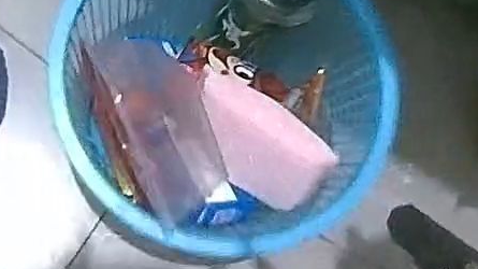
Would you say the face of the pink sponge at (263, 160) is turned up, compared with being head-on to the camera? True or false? False
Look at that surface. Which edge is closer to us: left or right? Right
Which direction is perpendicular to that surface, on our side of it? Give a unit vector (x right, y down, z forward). x=-0.49, y=0.69, z=-0.54
